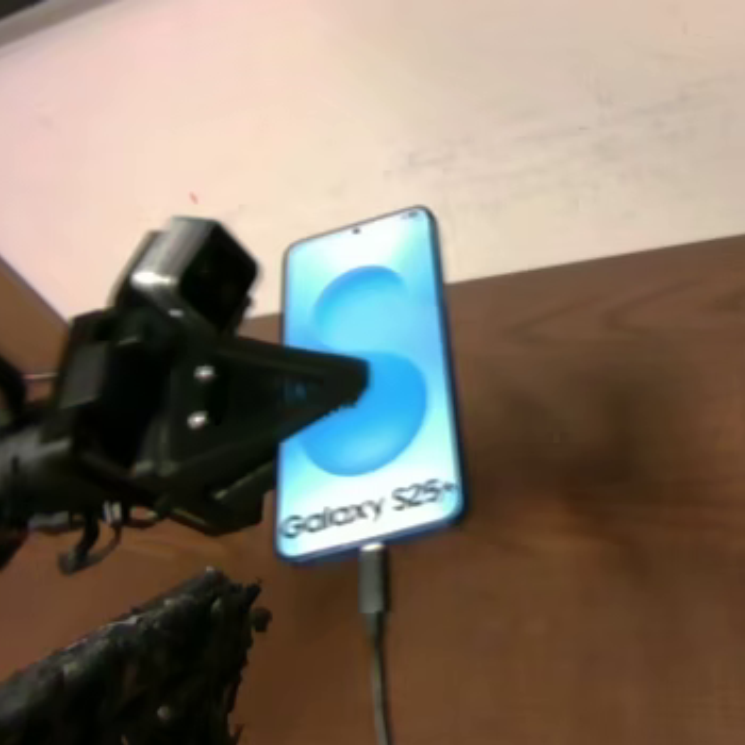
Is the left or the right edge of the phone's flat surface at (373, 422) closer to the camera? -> The right edge
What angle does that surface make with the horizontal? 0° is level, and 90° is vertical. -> 21 deg
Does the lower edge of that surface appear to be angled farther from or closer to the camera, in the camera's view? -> Closer to the camera
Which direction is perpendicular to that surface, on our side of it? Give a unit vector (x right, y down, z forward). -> (-0.42, -0.46, -0.79)
